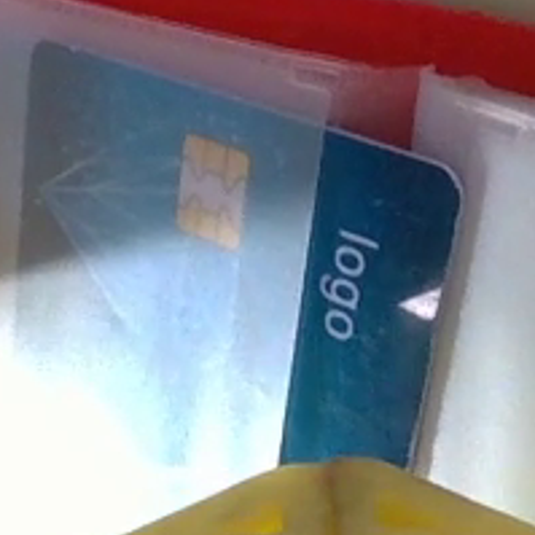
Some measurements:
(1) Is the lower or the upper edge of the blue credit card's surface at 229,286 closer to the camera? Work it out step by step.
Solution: Normal (right, down, forward): [-0.58, 0.29, -0.76]
Result: Upper
